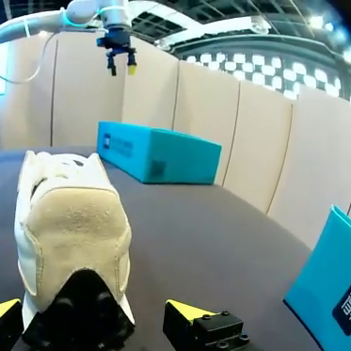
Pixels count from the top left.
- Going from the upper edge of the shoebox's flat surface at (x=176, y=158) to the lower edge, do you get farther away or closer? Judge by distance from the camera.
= farther away
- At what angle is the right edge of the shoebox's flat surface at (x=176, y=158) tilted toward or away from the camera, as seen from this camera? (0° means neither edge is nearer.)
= 42 degrees away
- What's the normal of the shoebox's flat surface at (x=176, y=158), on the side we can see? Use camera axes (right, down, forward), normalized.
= [0.63, 0.32, -0.71]
